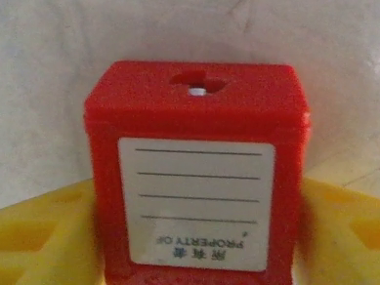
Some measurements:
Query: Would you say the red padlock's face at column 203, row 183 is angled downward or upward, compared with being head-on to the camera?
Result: downward
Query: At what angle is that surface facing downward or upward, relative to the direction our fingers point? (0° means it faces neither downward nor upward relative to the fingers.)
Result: upward by 6 deg
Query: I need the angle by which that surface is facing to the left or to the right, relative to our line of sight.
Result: to the left by 4 deg
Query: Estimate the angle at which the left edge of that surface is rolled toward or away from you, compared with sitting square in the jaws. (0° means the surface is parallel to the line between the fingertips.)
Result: away from me by 4 deg
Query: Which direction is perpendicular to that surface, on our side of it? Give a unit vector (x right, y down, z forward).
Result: (-0.09, 0.55, -0.83)
